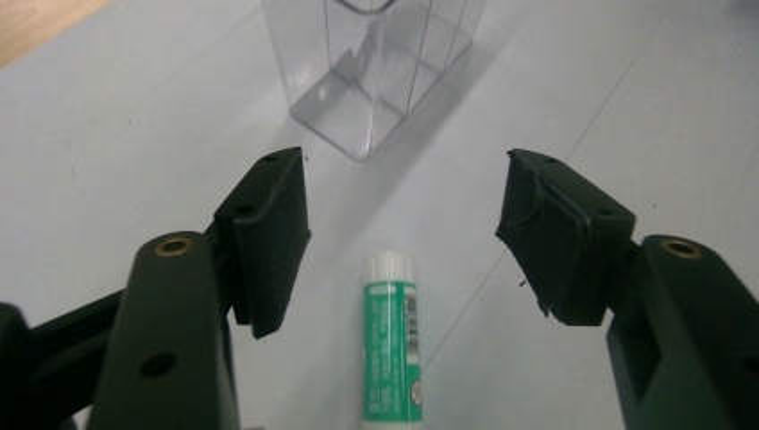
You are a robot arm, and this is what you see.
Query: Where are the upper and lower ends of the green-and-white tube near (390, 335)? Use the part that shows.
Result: (388, 251) and (392, 429)
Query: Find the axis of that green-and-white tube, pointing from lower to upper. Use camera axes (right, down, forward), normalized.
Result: (-0.01, -0.91, 0.42)
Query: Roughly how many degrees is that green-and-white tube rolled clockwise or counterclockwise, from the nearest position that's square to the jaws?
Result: CCW by 1°
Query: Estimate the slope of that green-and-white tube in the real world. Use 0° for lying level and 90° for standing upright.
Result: 2°
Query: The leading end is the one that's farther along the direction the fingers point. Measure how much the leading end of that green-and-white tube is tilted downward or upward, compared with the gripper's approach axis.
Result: up by 48°
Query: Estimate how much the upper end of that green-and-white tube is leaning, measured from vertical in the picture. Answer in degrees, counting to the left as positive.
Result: 1
